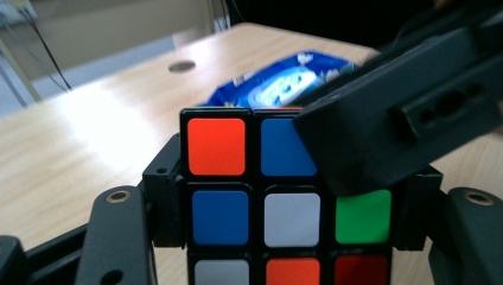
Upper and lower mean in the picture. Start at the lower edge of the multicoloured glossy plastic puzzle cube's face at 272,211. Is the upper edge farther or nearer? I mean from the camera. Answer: nearer
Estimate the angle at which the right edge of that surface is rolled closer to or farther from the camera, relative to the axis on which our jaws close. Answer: closer to the camera by 3°
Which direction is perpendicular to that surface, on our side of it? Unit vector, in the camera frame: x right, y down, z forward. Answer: [-0.05, 0.07, -1.00]
